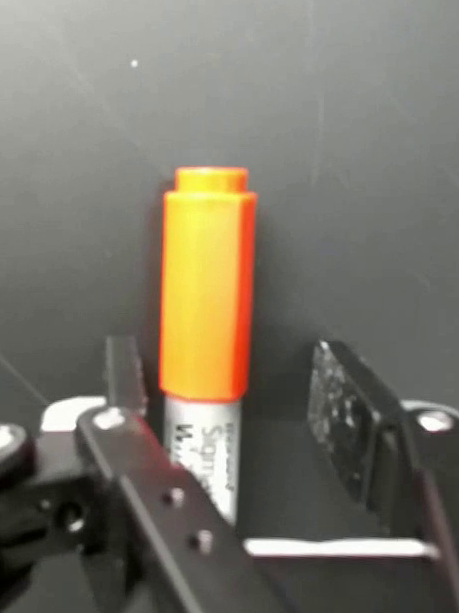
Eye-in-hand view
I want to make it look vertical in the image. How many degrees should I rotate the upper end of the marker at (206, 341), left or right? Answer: 0°
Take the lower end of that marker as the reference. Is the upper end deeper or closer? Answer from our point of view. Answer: closer
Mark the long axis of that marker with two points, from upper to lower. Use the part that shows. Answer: (207, 167) and (205, 520)
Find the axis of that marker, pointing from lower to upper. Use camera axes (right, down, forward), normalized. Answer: x=0.01, y=-0.98, z=-0.19
